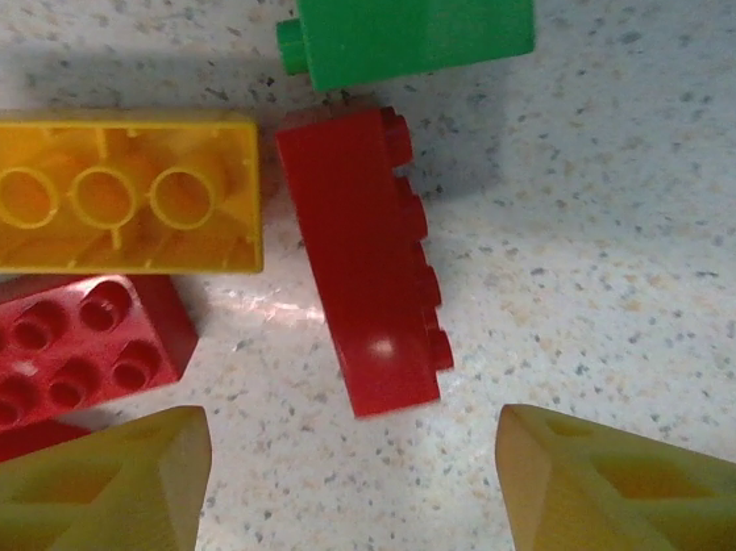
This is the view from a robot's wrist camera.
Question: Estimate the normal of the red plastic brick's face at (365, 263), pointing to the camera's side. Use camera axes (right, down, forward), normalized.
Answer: (0.05, 0.40, -0.91)

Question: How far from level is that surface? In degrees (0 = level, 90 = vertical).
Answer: 1°

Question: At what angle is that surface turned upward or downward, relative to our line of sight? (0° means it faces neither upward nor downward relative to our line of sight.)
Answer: 22° downward

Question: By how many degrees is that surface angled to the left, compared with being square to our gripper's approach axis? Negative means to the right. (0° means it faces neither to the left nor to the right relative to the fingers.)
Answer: -1

